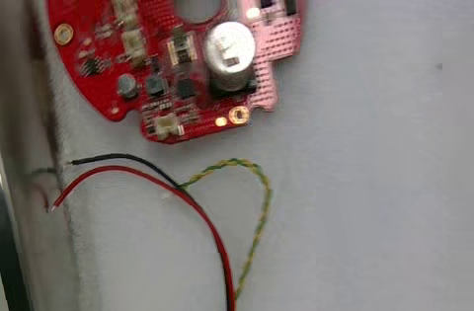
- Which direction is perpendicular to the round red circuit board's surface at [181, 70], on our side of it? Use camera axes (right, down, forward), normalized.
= [0.00, -0.19, -0.98]
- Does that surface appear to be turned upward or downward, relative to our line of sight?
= Upward.
